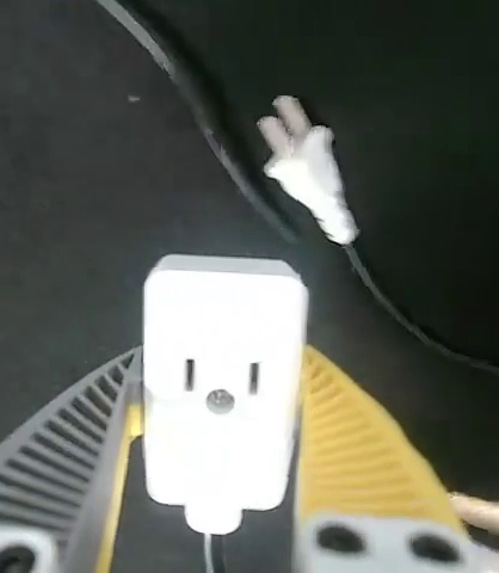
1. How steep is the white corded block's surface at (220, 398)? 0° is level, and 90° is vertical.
9°.
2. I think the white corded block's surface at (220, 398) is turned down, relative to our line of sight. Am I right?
Yes.
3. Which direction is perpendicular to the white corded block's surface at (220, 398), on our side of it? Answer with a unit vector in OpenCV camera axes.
(0.01, 0.25, -0.97)
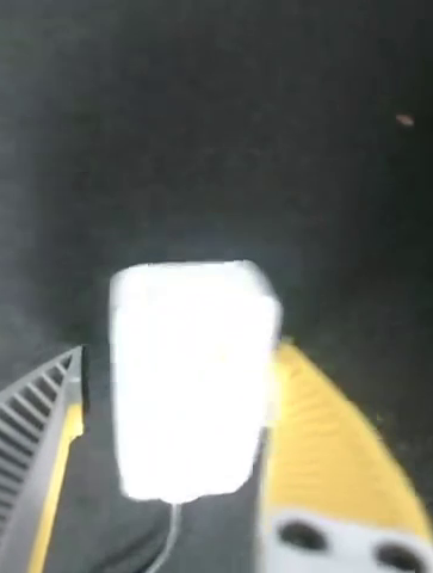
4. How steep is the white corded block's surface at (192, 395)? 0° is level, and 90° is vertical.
4°.
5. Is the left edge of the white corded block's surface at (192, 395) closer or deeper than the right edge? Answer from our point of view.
Closer.
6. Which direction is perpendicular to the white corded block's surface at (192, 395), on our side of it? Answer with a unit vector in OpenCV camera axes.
(0.18, 0.39, -0.90)
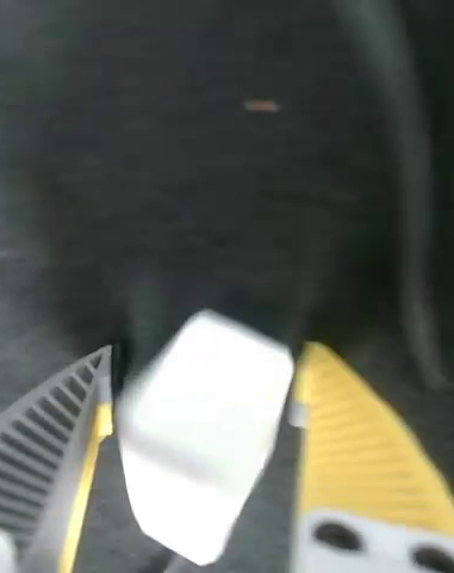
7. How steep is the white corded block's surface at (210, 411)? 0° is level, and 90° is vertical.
37°.
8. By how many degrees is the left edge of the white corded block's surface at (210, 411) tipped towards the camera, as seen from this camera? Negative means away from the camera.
6
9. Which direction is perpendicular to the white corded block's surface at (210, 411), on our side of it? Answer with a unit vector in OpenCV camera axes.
(0.14, -0.11, -0.98)
